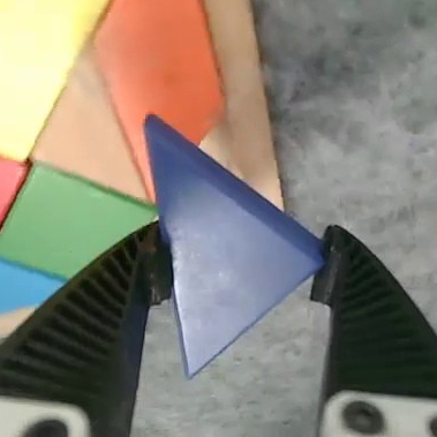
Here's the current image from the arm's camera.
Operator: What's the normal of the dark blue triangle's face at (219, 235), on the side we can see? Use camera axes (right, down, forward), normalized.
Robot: (-0.21, 0.54, -0.82)
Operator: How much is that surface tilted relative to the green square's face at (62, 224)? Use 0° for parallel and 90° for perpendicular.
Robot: 18°.
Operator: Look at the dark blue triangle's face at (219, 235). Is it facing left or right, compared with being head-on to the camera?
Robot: Left.
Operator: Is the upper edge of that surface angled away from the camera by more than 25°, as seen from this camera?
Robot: No.
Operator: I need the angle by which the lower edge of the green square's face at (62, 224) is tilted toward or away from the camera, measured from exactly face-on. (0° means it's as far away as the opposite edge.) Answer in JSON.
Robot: {"direction": "away", "degrees": 42}
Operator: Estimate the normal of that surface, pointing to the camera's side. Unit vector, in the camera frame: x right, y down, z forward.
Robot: (0.08, 0.66, -0.75)
